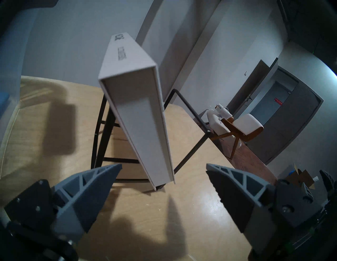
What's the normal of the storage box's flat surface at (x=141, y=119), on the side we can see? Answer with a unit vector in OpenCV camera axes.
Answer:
x=0.31, y=0.67, z=-0.67
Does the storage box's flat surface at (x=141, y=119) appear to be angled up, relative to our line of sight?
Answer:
No
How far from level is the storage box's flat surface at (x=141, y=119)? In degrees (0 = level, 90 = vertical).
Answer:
89 deg
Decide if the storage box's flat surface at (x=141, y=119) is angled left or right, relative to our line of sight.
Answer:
Right
